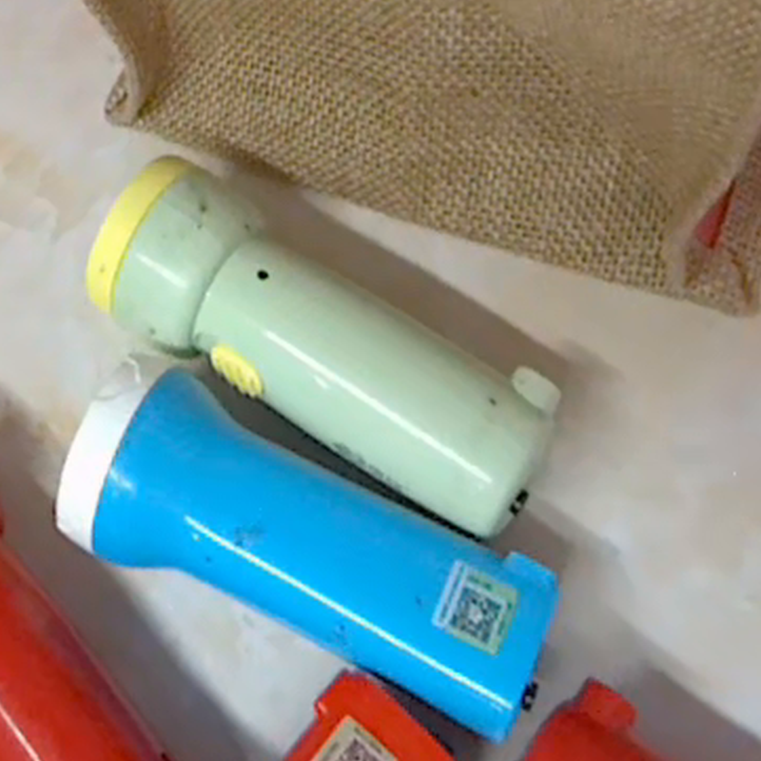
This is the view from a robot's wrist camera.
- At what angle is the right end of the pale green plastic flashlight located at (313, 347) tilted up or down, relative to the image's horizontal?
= down by 34°
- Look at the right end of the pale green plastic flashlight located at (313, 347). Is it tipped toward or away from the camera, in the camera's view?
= toward the camera
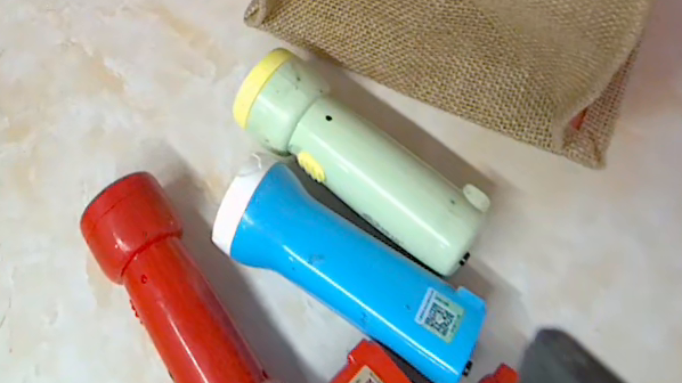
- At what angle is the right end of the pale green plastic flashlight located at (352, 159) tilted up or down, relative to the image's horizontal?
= down by 39°
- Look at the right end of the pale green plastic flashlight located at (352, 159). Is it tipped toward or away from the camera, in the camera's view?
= toward the camera
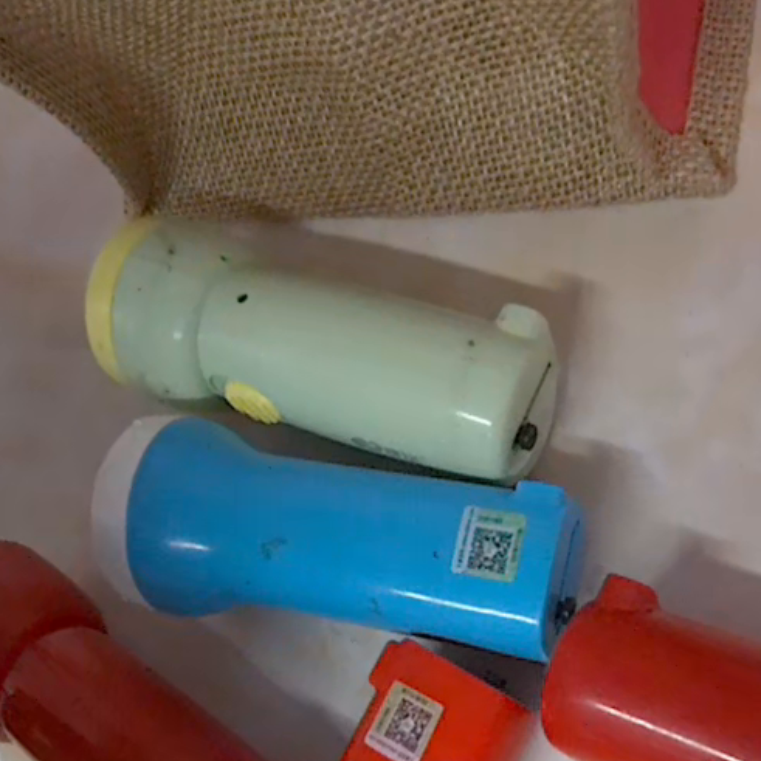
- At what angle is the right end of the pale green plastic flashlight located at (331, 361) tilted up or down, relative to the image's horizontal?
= down by 18°
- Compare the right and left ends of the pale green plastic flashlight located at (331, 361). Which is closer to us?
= the right end
